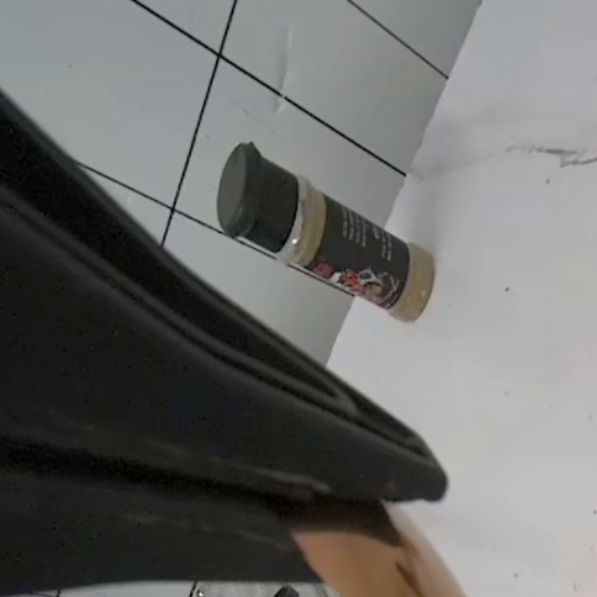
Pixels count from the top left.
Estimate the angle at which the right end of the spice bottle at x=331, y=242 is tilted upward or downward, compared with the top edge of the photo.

28° down.

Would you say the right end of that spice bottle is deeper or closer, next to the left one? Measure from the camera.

Deeper.

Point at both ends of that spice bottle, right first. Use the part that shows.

x=430, y=295 and x=220, y=182

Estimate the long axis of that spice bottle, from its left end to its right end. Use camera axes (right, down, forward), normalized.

x=0.89, y=0.32, z=0.32

